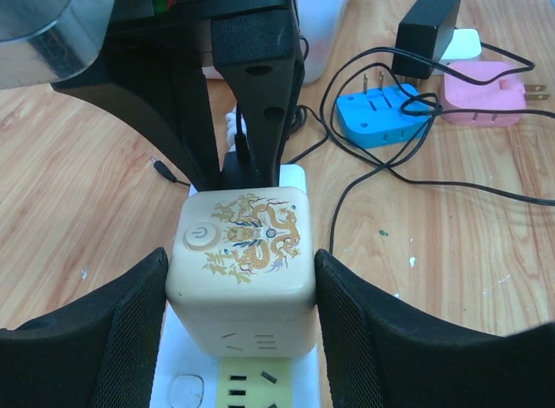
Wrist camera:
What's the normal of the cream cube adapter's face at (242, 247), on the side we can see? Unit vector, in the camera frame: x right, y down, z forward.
(-0.11, -0.63, -0.77)
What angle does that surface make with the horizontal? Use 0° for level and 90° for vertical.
1°
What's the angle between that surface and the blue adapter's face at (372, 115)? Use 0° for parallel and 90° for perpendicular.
1°
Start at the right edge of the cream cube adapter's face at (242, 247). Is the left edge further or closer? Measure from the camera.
further
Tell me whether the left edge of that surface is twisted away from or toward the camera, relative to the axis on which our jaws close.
away
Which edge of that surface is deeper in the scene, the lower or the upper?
upper
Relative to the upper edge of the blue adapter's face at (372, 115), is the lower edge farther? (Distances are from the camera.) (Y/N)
N
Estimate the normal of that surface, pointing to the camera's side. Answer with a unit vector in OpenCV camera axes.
(-0.10, -0.61, -0.78)
